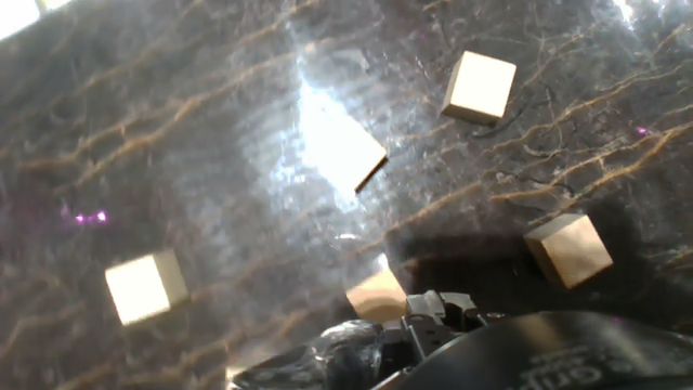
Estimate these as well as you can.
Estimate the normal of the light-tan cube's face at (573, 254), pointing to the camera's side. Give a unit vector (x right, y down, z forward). x=-0.03, y=-0.02, z=-1.00
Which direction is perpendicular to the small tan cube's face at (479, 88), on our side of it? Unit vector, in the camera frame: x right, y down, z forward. x=-0.05, y=0.00, z=-1.00
